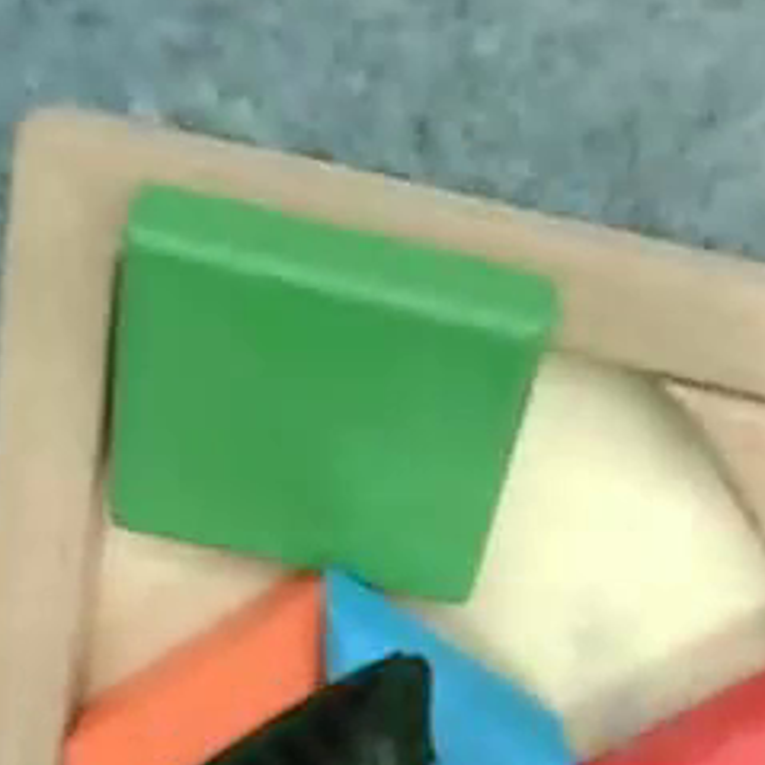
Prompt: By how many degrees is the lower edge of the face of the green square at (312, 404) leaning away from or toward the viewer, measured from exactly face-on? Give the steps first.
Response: Normal (right, down, forward): (-0.17, 0.55, -0.82)
Result: away by 35°

